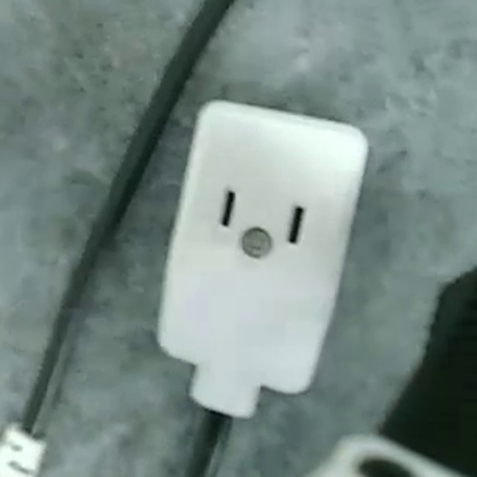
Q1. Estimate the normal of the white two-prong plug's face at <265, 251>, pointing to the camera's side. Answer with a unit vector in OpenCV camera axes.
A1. (-0.07, 0.10, -0.99)

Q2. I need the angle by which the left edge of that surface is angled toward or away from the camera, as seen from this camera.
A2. Away from the camera by 2 deg

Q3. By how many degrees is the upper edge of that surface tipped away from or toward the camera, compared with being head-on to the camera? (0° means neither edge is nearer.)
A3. Toward the camera by 7 deg

